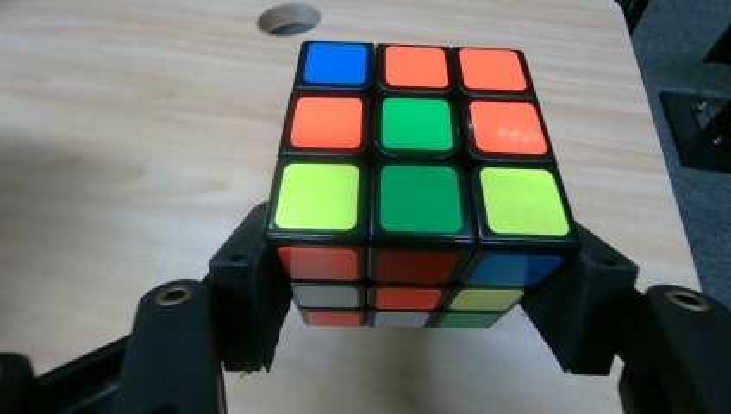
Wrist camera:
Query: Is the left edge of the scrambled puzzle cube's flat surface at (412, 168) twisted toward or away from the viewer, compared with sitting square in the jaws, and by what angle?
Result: Toward by 1°
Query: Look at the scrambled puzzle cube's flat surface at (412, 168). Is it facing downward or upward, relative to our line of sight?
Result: Up
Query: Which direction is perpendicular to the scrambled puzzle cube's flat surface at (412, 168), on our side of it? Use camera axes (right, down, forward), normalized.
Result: x=0.02, y=-0.48, z=-0.88
